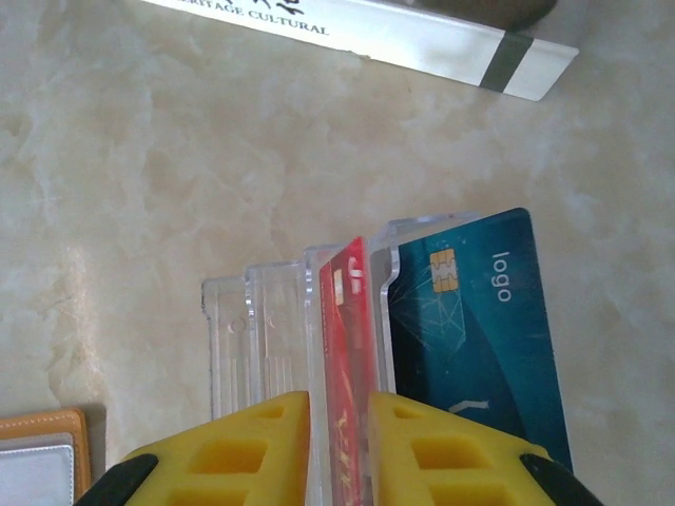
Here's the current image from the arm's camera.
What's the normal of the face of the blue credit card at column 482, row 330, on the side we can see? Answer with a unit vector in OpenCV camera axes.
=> [-0.81, -0.07, -0.58]
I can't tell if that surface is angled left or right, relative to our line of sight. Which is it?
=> left
